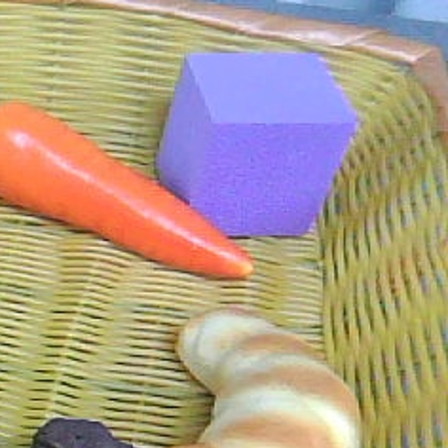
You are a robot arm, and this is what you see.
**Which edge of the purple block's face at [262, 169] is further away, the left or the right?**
Right.

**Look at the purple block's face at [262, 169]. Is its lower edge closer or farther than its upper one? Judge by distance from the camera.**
Farther.

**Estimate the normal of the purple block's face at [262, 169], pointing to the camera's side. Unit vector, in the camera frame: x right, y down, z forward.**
(0.22, 0.62, -0.75)

